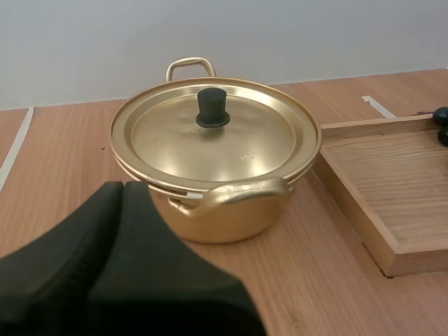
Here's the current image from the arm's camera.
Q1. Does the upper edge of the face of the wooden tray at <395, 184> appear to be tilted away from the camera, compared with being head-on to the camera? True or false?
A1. True

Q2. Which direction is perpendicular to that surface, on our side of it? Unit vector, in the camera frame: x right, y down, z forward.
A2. [0.03, -0.77, -0.63]

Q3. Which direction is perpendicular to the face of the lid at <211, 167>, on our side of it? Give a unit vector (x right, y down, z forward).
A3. [0.03, -0.77, -0.64]

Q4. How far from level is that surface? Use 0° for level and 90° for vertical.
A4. 1 degree

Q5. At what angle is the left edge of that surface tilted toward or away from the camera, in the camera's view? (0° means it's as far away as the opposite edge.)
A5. 1 degree toward the camera

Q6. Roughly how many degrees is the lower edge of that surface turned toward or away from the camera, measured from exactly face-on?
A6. 50 degrees toward the camera

